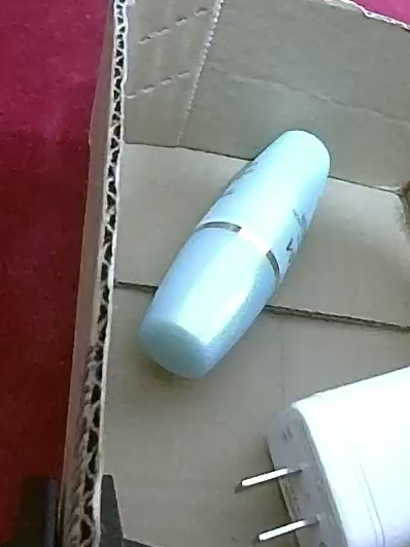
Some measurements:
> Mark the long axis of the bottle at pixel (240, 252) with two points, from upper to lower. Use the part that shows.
(312, 134) and (164, 368)
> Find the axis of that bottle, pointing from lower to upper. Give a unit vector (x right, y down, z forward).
[0.45, -0.67, 0.59]
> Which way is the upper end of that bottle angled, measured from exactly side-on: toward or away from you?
away from me
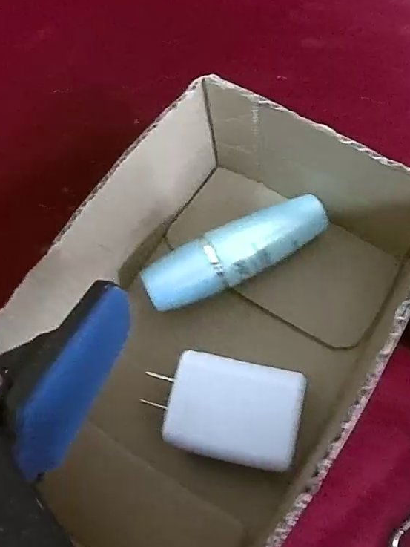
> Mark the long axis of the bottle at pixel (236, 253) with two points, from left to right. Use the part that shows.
(147, 297) and (324, 207)
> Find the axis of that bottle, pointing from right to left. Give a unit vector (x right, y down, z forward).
[-0.89, 0.46, -0.05]
